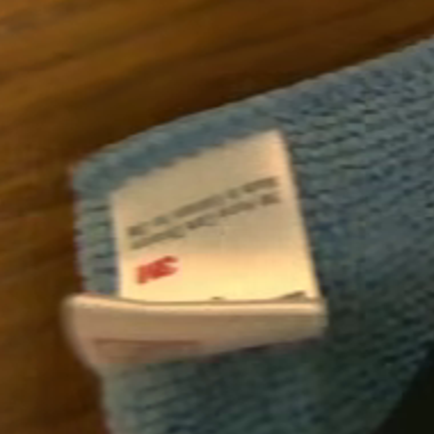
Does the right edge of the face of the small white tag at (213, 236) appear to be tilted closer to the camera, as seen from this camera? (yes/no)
Yes

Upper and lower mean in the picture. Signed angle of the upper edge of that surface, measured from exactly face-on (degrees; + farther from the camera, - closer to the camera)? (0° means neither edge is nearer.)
12

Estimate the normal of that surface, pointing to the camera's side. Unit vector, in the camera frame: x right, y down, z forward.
[-0.21, -0.23, -0.95]

